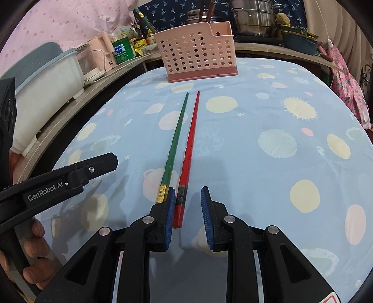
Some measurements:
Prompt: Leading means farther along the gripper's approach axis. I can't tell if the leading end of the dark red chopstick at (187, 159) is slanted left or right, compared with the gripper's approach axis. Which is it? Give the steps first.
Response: Ends: upper (198, 91); lower (176, 228)
Axis, lower to upper (right, down, forward): x=0.13, y=-0.74, z=0.66
Fingers: x=0.00, y=-0.22, z=0.98
Result: right

